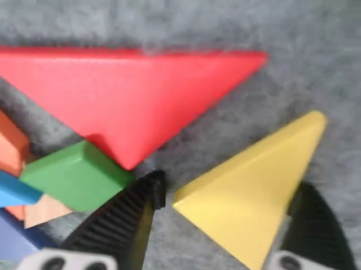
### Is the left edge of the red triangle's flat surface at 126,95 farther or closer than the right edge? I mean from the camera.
farther

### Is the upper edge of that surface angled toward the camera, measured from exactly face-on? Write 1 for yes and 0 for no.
1

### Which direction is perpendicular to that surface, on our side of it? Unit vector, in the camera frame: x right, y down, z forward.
(-0.09, 0.57, -0.82)

